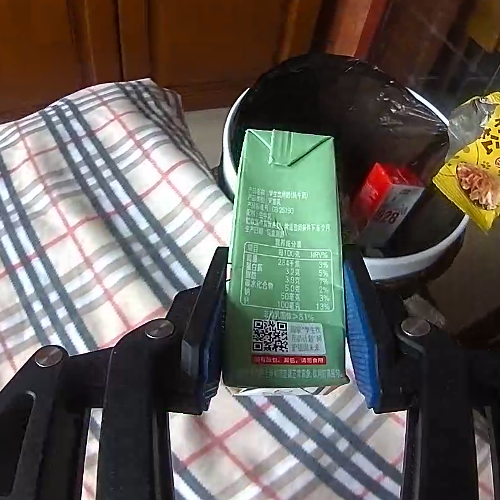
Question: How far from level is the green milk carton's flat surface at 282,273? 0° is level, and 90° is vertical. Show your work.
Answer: Normal (right, down, forward): [-0.03, -0.43, -0.90]
Up: [0.07, -0.45, -0.89]
Result: 6°

